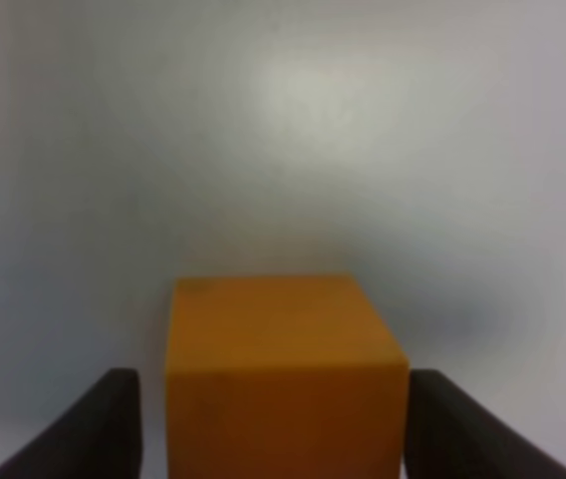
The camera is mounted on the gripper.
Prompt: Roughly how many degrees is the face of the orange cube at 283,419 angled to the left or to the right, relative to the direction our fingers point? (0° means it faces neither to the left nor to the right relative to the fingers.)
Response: to the right by 9°

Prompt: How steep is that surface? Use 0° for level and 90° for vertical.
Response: 9°

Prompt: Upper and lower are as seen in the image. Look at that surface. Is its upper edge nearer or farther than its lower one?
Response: nearer

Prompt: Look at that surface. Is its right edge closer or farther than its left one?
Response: farther

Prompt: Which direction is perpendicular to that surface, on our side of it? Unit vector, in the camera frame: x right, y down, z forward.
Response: [0.19, 0.21, -0.96]

